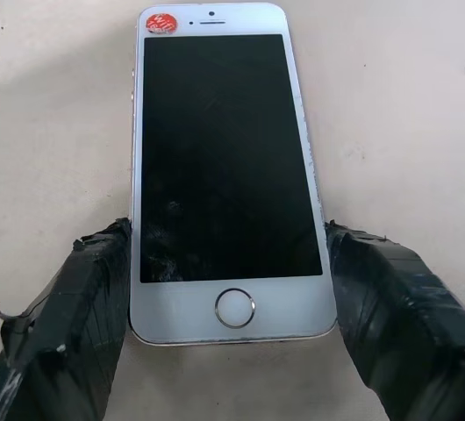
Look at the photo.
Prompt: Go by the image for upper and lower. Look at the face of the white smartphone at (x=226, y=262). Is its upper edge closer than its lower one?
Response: No.

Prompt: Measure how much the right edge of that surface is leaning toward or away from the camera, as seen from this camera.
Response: Away by 3 degrees.

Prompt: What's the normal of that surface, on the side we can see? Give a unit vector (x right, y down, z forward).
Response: (0.07, -0.35, -0.93)

